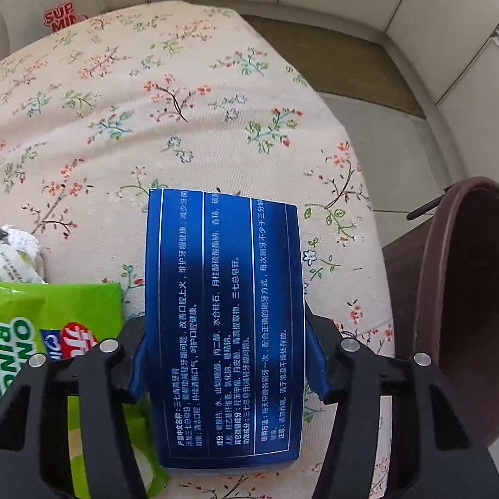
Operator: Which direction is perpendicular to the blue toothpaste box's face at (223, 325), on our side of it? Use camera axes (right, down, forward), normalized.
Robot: (0.25, -0.19, -0.95)
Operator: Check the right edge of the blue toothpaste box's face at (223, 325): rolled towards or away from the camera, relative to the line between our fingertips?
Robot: away
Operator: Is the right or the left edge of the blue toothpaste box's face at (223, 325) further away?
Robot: right
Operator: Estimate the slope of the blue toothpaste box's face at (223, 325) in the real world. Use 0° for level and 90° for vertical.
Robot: 7°
